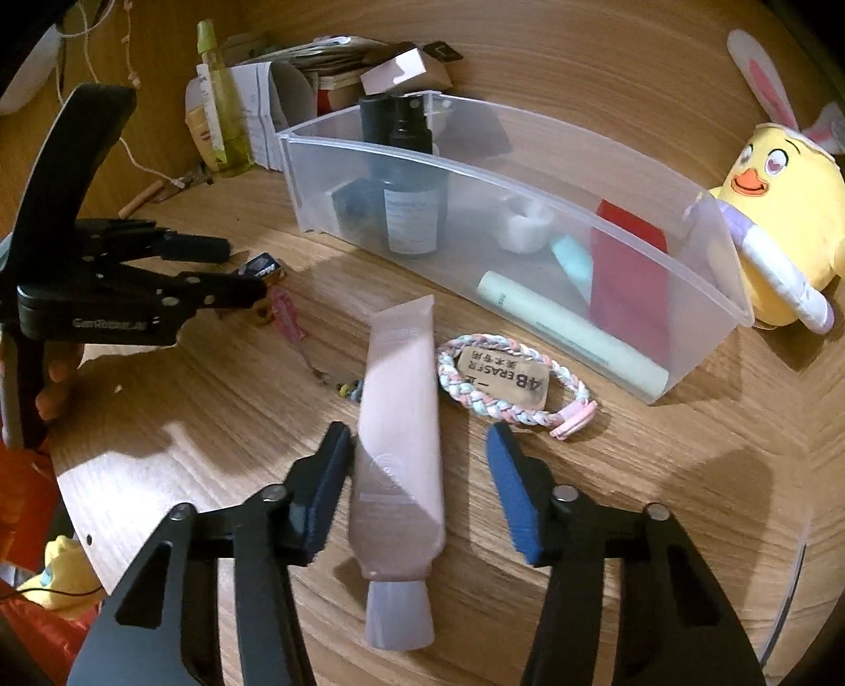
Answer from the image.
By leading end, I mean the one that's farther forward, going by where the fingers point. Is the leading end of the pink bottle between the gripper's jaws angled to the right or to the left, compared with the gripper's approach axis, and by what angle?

0°

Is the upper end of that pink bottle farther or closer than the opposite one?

farther

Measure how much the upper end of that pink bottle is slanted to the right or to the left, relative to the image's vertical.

2° to the right

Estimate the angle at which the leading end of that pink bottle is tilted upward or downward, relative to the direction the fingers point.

36° upward

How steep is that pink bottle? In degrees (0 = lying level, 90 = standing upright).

3°

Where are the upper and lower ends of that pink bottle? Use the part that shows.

x=403, y=294 and x=391, y=650

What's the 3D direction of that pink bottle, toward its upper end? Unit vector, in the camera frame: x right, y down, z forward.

(-0.01, -0.76, 0.65)

